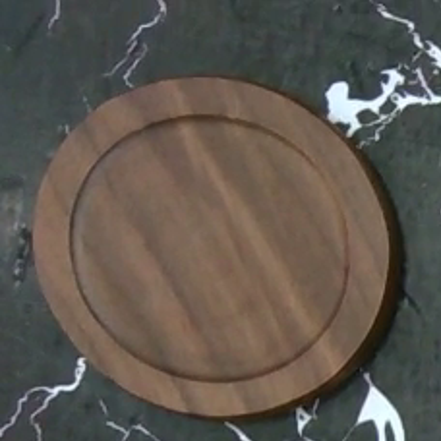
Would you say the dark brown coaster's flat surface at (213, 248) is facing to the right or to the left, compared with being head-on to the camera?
To the left.
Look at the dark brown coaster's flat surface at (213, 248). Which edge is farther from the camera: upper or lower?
The upper edge.
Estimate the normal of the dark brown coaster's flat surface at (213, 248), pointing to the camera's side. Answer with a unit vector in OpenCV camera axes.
[-0.50, -0.18, -0.84]
